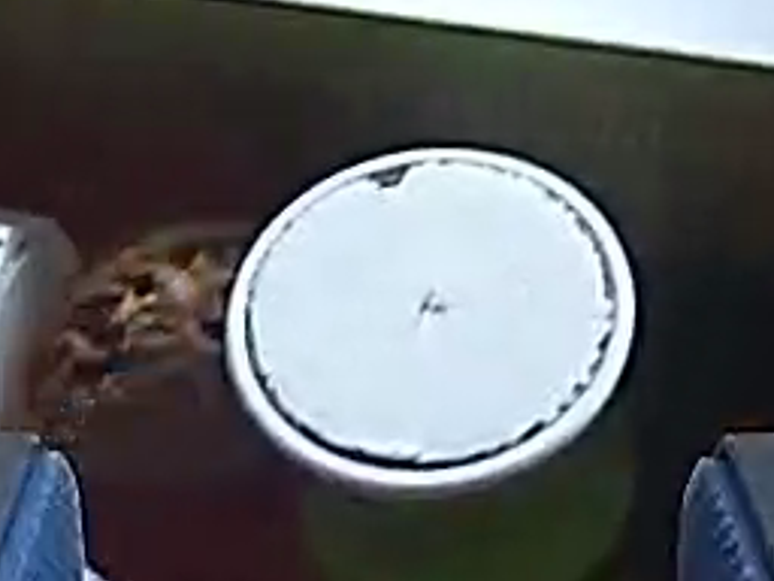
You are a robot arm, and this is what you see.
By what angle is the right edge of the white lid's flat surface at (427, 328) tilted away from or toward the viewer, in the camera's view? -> Toward by 8 degrees
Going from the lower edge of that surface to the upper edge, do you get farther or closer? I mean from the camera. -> Farther
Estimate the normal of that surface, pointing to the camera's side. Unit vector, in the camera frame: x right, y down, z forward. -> [-0.14, -0.55, -0.83]
